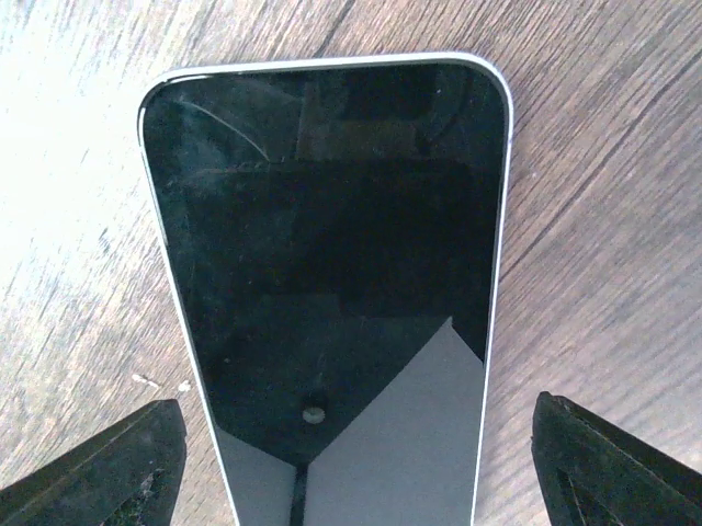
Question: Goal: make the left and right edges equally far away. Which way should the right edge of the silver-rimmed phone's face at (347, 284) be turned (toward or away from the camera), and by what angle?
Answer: turn it 1° away from the camera

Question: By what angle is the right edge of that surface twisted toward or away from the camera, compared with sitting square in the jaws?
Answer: 1° away

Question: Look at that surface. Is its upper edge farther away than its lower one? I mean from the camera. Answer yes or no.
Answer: no

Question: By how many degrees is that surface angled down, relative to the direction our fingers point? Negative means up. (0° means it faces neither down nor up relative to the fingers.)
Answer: 1

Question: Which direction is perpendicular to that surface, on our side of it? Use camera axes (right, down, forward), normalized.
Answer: [0.00, 0.42, -0.91]

